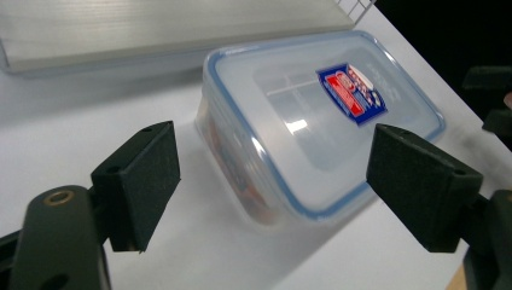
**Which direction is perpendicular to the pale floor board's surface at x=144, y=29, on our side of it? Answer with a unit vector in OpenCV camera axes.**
(0.36, -0.47, -0.81)

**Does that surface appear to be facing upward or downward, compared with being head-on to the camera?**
Up.

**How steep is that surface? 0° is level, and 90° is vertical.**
1°.

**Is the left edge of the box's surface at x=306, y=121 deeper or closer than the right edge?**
Closer.

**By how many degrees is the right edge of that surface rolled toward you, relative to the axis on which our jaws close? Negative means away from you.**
-19

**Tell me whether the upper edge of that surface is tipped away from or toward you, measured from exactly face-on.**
Away.

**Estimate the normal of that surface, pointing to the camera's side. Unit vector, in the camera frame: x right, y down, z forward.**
(0.33, -0.46, -0.83)

